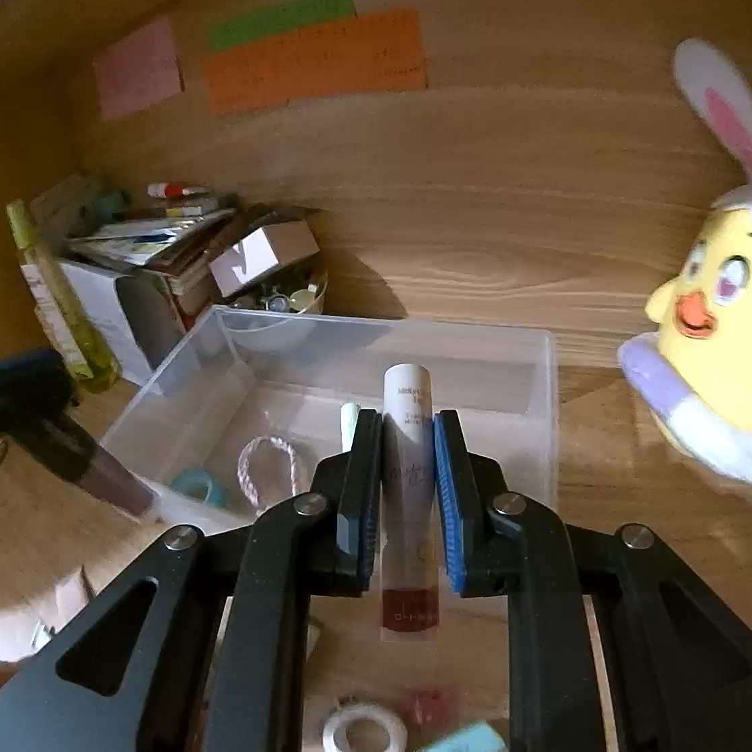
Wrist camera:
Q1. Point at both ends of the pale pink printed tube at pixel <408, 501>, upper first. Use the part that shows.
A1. <406, 363> and <410, 637>

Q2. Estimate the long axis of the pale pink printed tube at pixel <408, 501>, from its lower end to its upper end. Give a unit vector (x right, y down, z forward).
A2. [0.02, -0.88, 0.48]

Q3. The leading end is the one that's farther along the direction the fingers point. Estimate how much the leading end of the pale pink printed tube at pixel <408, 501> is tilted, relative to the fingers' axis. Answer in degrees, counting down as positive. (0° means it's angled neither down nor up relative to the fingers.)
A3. -39

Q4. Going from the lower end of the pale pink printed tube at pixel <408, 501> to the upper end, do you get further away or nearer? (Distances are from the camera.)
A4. further away

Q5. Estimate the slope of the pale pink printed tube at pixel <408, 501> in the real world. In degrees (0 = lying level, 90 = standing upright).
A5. 17°

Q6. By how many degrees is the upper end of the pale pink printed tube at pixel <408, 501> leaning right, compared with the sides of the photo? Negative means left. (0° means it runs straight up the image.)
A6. -1

